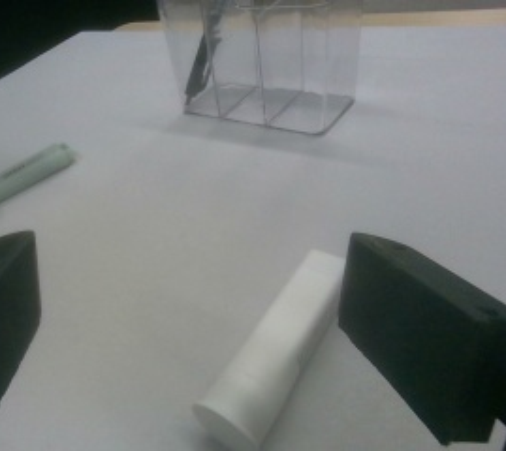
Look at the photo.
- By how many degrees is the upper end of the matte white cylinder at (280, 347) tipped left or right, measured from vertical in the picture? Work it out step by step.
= Ends: upper (334, 253); lower (223, 444)
Result: right by 30 degrees
